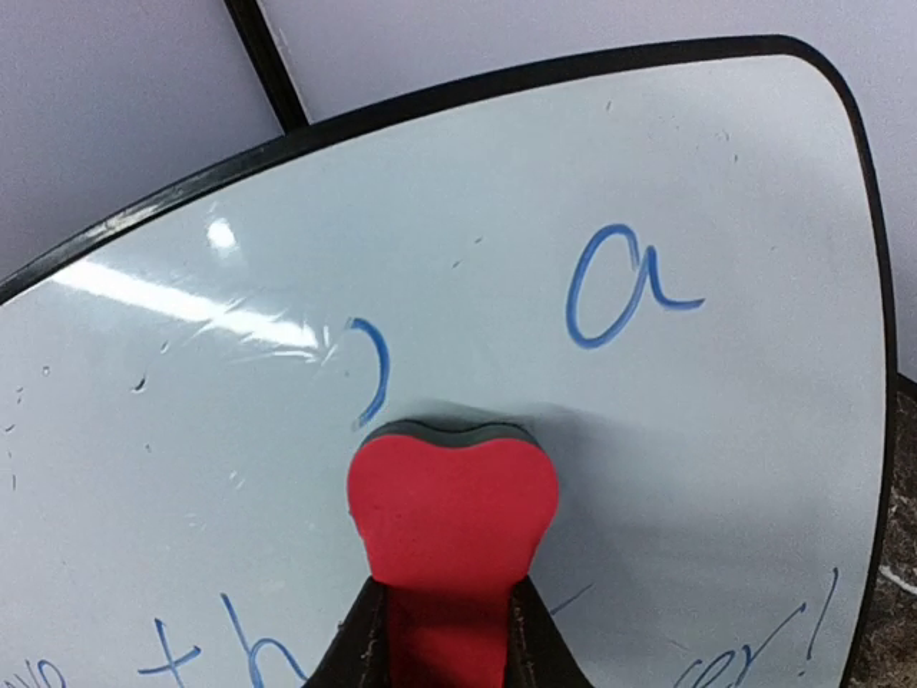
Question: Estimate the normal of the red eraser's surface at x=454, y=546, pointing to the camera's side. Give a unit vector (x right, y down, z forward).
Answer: [0.02, -0.02, -1.00]

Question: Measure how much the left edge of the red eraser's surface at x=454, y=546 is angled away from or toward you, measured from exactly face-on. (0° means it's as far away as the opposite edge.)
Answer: 1° toward me

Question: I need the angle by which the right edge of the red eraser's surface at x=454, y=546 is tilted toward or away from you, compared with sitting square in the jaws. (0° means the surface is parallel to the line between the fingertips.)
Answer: 0°

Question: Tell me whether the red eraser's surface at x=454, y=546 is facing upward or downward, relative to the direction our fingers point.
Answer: Upward

